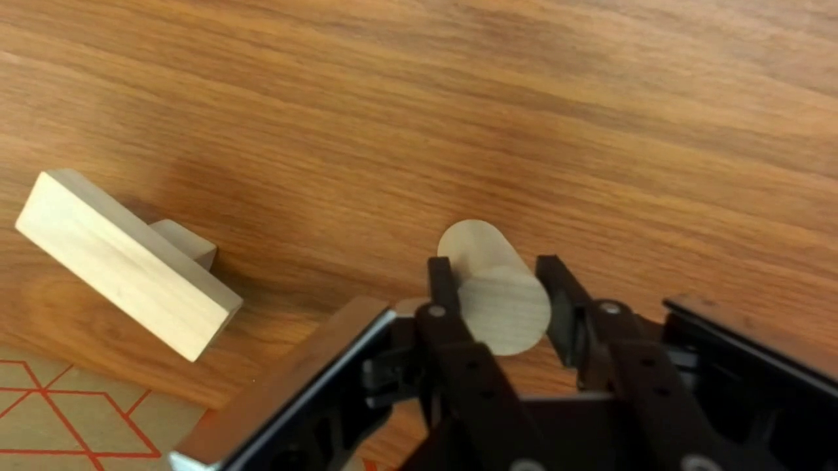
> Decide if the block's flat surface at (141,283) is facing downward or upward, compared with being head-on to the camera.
Downward
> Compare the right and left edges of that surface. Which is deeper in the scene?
The left edge
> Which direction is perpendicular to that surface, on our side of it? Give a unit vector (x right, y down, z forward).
x=-0.12, y=0.23, z=-0.96
